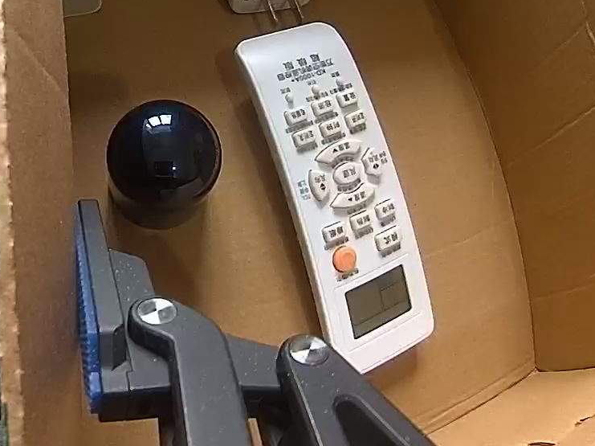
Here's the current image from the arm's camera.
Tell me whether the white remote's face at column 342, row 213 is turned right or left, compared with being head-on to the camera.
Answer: right
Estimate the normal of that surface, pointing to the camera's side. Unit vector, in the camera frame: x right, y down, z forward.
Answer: [0.40, -0.10, -0.91]
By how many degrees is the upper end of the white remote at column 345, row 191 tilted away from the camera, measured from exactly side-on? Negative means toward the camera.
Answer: 0
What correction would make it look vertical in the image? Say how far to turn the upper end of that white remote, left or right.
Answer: turn it 17° right
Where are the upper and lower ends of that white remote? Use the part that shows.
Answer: column 282, row 22 and column 385, row 365
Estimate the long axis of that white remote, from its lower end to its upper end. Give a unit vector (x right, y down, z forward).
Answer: [-0.30, -0.95, -0.03]
